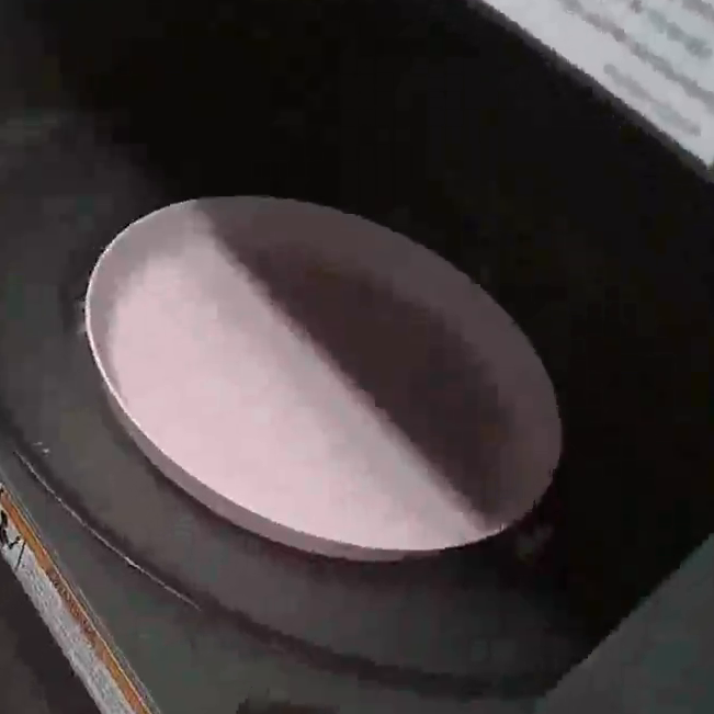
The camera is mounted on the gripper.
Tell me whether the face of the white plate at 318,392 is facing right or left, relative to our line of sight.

right

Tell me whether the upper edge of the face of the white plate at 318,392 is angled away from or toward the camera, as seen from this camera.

away

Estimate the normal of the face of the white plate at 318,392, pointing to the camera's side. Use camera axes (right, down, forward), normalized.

[0.36, -0.70, -0.62]

